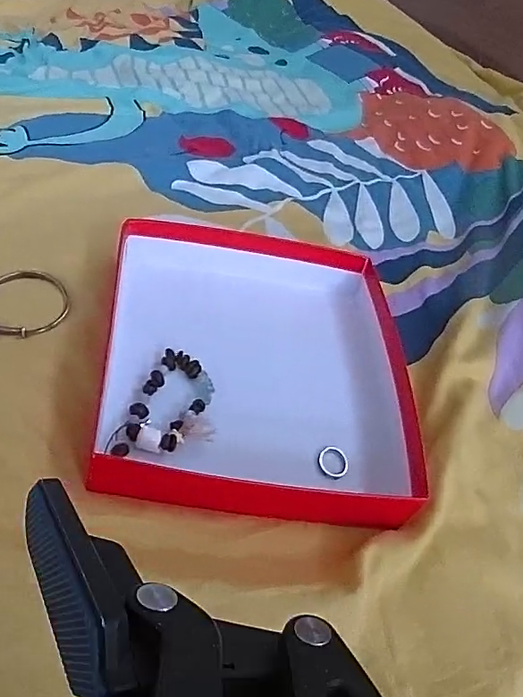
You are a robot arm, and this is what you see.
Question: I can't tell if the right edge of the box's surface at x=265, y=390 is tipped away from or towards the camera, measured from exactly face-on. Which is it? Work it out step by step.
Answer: Normal (right, down, forward): (0.28, -0.67, -0.68)
Result: away

